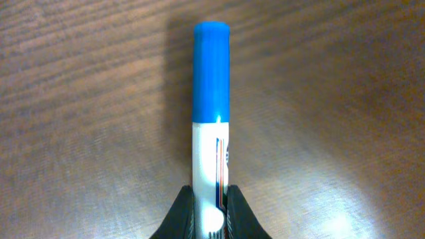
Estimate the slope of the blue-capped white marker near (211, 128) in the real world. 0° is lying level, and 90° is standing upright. 4°.
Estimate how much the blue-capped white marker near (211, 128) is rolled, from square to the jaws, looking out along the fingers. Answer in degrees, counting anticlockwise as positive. 0
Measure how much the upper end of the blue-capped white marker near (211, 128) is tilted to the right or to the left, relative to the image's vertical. To the right by 1°.
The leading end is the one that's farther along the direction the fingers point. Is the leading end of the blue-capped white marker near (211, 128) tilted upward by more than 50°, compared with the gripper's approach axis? Yes.
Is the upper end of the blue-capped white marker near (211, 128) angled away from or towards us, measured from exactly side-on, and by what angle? Towards us by 5°.
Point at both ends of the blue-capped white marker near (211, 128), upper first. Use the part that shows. (212, 22) and (209, 238)
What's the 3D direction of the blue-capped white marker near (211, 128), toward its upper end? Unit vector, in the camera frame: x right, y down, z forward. [0.02, -1.00, -0.03]
